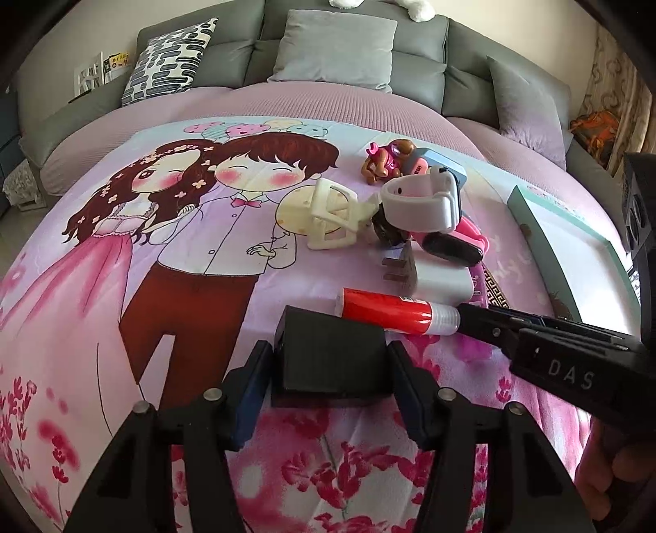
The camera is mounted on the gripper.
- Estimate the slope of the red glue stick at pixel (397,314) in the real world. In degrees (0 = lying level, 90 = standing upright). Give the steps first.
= Ends: right (459,325); left (335,302)
Axis, left to right (right, down, forward): (0.97, 0.22, 0.11)
Up: (0.12, -0.64, -0.76)
Result: 6 deg.
